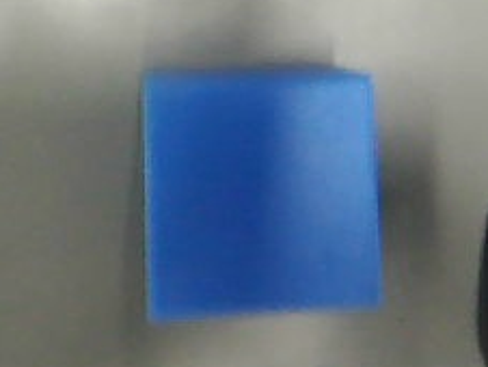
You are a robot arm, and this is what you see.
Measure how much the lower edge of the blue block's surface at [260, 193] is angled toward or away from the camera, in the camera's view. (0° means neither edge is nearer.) 7° away
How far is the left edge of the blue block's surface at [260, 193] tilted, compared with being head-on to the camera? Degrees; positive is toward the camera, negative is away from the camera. 8
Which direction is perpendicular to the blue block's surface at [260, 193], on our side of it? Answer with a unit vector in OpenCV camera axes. x=0.12, y=0.11, z=-0.99
